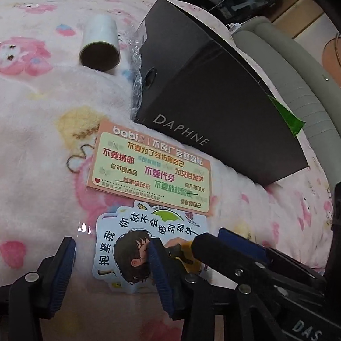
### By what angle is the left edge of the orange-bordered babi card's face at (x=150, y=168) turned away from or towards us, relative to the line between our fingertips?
towards by 20°

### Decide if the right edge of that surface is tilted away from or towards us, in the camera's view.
away

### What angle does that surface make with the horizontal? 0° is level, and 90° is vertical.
4°

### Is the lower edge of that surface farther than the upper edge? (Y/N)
N

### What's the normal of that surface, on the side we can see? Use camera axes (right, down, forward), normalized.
x=0.61, y=-0.39, z=-0.69

